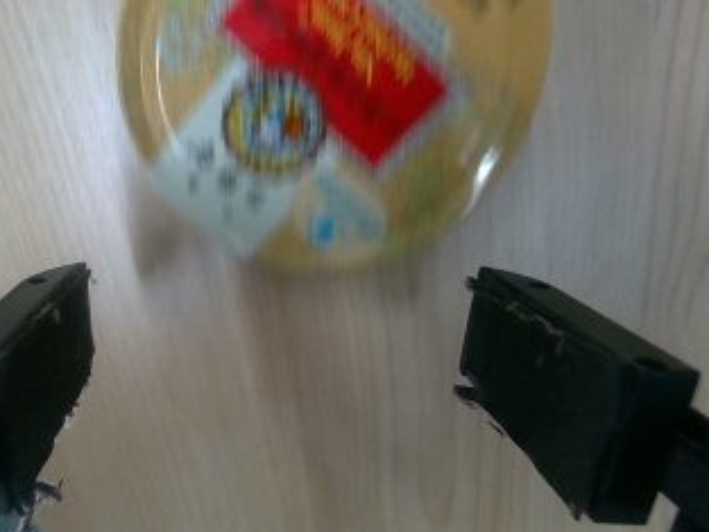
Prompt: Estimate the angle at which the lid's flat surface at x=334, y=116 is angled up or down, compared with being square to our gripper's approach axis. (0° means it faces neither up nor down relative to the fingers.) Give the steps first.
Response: Normal (right, down, forward): x=0.13, y=0.32, z=-0.94
Fingers: x=-0.24, y=-0.30, z=0.92
Result: down by 2 deg

